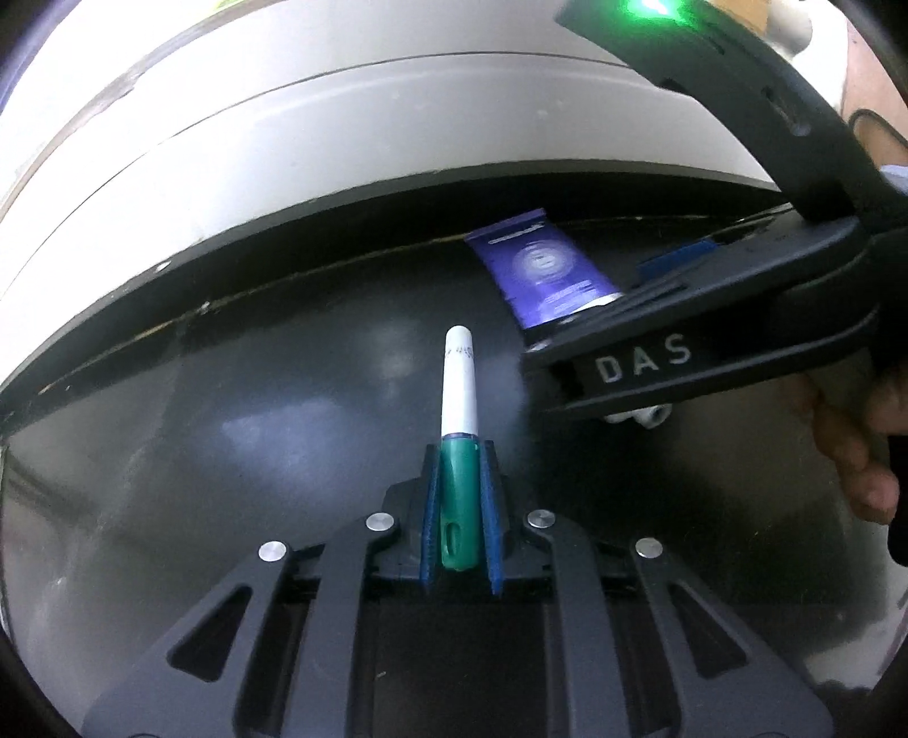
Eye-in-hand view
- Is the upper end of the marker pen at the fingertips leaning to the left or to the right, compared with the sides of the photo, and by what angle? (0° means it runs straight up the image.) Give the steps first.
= Ends: upper x=457, y=326; lower x=462, y=570
Result: 1° left.
